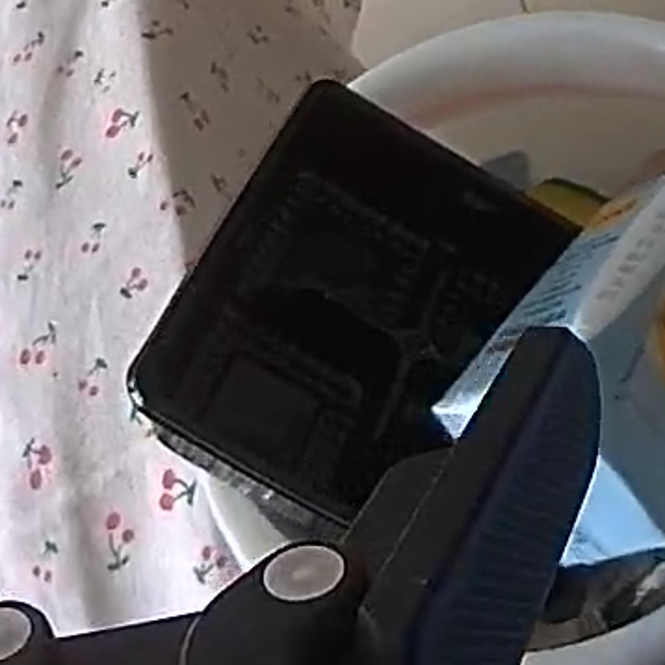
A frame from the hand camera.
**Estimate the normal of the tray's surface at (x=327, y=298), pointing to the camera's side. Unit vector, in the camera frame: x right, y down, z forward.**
(0.14, -0.33, -0.93)

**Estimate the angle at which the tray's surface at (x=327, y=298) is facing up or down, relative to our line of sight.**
up by 21 degrees

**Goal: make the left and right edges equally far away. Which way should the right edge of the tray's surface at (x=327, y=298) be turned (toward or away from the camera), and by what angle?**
turn it toward the camera by 8 degrees

